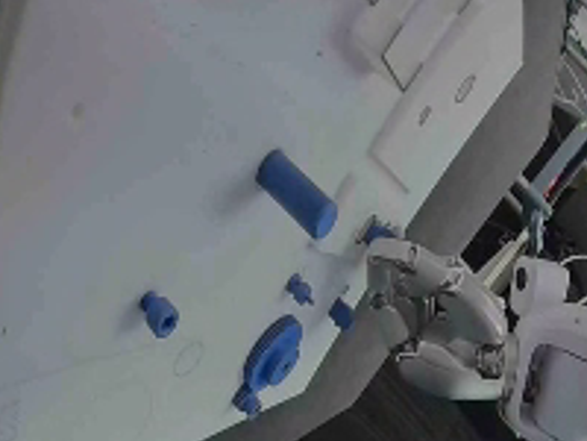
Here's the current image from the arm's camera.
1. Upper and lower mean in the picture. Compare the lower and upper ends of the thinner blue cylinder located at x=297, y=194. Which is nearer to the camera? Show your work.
Ends: upper x=263, y=160; lower x=329, y=229
Axis, lower to upper (right, down, forward): x=-0.66, y=-0.59, z=0.47
Result: lower
